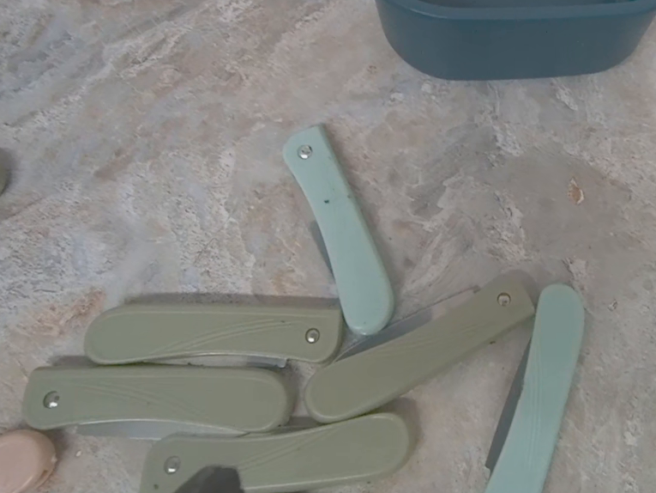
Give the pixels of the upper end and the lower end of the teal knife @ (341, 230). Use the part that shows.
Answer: (302, 130) and (381, 330)
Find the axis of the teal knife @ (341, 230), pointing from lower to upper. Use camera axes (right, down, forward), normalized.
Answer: (-0.36, -0.87, 0.32)
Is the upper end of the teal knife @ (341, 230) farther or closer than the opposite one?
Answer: Farther.
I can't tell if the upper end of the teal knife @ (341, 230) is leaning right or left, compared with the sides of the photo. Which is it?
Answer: Left.
